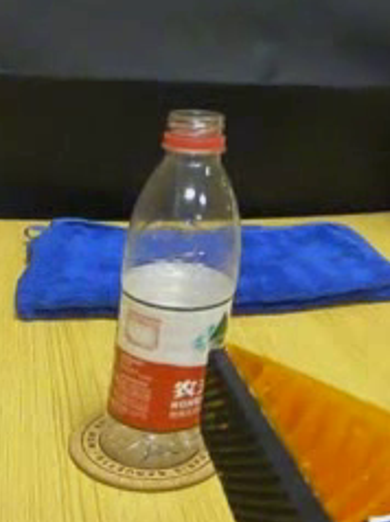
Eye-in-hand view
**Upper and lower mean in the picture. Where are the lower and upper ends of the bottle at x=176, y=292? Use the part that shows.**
x=142, y=471 and x=200, y=111

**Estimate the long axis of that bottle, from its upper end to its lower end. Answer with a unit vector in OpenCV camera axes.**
(-0.12, 0.95, 0.30)

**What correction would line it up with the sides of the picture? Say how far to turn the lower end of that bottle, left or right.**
turn it 9 deg right

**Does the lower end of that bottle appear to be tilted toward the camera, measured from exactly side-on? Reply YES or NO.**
NO

